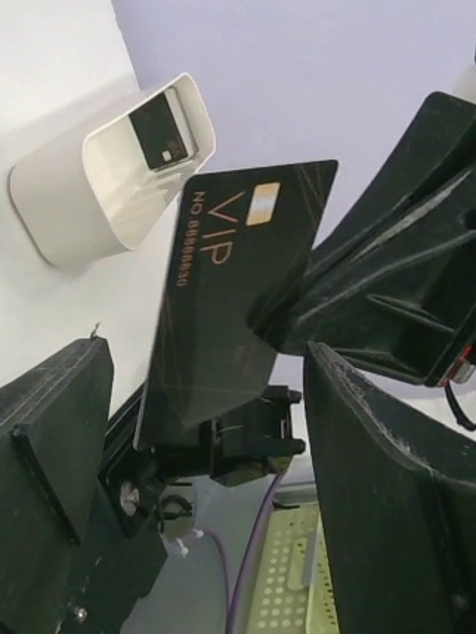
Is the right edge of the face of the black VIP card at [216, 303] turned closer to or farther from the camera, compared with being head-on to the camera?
farther
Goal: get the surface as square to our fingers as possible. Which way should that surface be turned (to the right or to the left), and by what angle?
turn it 35° left
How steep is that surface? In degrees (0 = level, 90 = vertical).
51°
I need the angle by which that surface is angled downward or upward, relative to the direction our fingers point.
17° up
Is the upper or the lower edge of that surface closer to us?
upper
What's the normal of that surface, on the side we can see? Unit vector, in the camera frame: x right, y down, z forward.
x=0.55, y=0.50, z=-0.66
